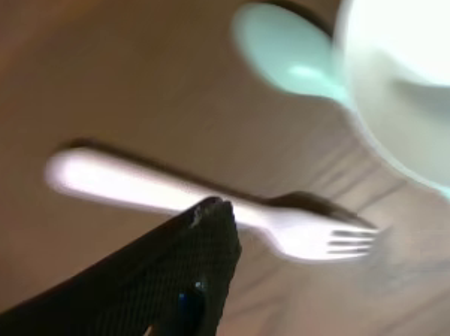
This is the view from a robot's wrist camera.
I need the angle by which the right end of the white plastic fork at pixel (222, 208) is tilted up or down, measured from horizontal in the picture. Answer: 16 degrees down
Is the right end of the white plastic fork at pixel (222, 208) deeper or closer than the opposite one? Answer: closer
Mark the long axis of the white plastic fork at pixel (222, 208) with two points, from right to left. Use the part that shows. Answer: (371, 251) and (51, 159)
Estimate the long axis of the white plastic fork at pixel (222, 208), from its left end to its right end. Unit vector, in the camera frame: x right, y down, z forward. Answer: (0.93, 0.31, -0.17)
